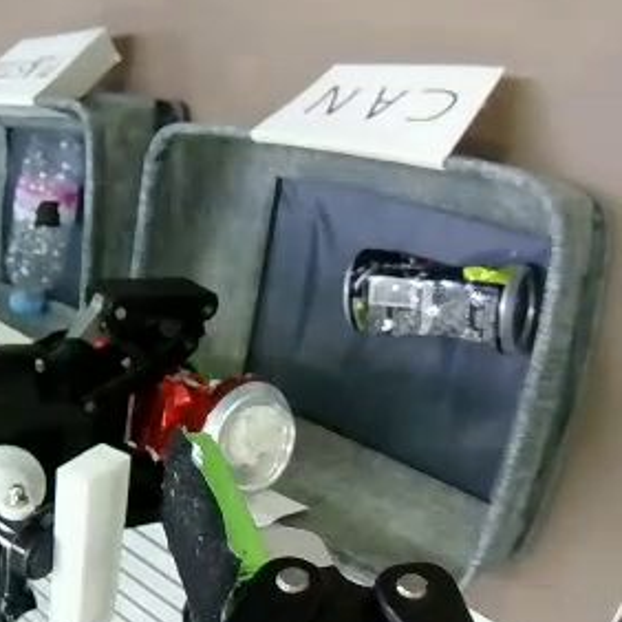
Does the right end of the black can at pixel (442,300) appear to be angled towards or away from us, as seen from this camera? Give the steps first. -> Ends: right (539,315); left (344,285)
Axis, left to right (right, down, forward): (0.82, 0.14, -0.56)
Result: towards
